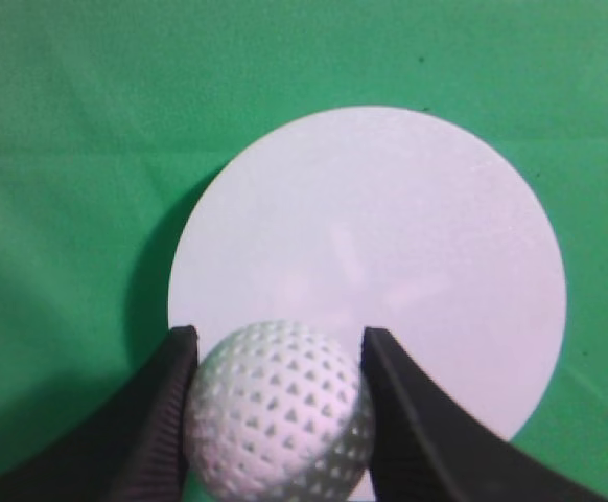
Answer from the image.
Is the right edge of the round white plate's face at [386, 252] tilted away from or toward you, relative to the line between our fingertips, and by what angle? 2 deg toward
